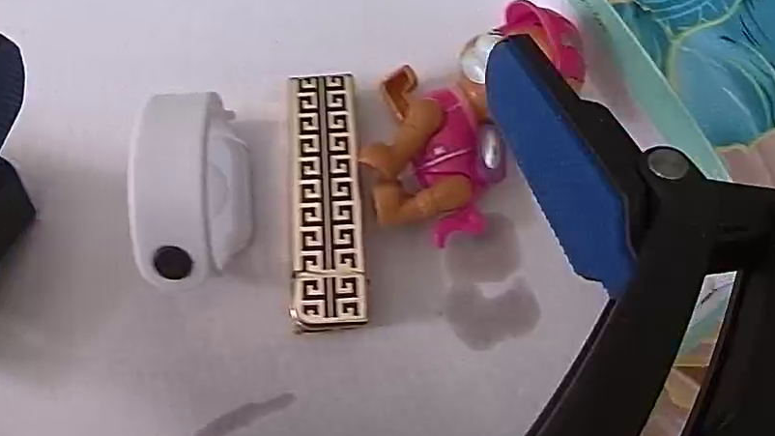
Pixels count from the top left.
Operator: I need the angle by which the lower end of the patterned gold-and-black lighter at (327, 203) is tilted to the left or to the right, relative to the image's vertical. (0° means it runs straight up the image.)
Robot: 2° right.
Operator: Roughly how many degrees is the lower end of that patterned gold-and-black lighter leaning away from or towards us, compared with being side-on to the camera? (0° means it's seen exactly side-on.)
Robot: 16° towards.
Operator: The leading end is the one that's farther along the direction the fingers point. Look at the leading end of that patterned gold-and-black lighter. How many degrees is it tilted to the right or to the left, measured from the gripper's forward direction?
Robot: 1° right.
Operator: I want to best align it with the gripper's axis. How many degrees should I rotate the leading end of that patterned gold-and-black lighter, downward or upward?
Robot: Turn it 28° down.
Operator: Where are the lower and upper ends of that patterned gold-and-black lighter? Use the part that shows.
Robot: (331, 330) and (321, 74)
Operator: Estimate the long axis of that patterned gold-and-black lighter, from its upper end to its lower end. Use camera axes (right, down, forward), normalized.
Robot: [0.10, 0.97, -0.23]
